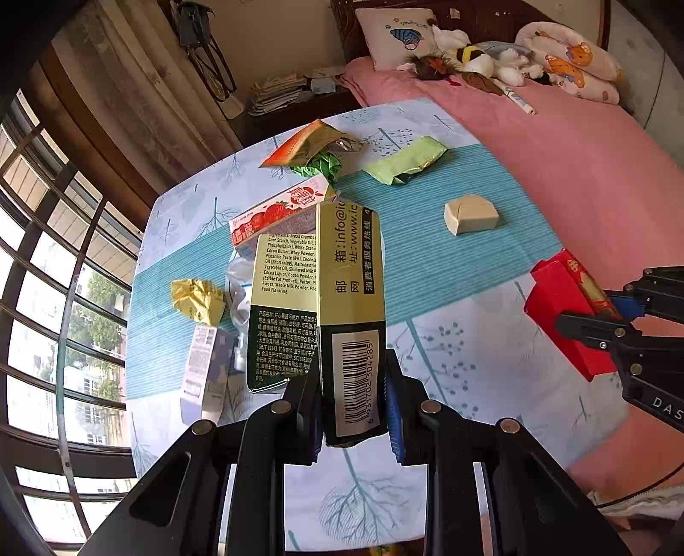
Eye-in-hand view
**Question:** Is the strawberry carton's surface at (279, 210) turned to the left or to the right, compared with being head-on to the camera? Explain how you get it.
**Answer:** Normal (right, down, forward): (-0.19, -0.42, -0.89)
Result: To the left.

